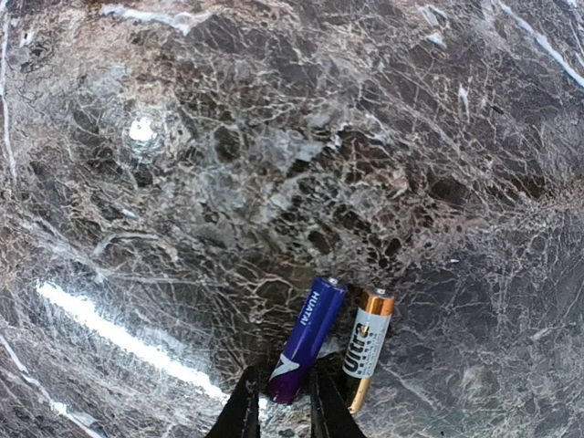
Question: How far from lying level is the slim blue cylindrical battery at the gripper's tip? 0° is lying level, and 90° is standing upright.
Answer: 1°

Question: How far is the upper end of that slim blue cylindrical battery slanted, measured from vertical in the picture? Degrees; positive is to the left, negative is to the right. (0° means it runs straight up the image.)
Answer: -27

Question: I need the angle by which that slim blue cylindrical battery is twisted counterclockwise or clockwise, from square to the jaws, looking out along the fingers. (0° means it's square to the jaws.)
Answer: clockwise by 26°

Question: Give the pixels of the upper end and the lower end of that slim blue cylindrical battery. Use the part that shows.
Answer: (337, 280) and (275, 401)

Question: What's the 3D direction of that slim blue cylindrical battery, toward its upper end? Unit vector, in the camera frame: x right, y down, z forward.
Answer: [0.40, -0.92, -0.04]

